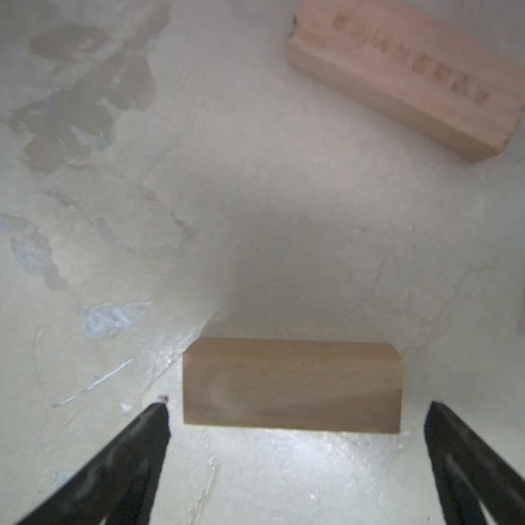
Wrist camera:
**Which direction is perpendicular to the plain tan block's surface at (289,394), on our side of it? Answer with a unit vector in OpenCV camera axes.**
[-0.13, 0.07, -0.99]

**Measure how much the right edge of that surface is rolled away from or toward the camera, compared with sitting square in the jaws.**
Toward the camera by 2 deg.

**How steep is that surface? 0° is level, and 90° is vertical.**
3 deg.

